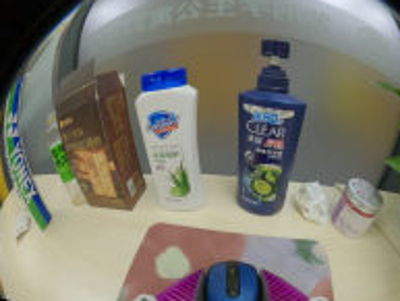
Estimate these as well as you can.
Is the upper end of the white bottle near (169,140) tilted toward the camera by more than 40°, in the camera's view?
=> no
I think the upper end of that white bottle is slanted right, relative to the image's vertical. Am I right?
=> no
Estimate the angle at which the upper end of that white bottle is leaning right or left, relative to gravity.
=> left by 1°
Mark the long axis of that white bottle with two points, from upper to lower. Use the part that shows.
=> (161,70) and (185,211)
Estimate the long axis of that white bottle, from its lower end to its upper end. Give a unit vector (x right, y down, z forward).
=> x=-0.11, y=-0.91, z=-0.41
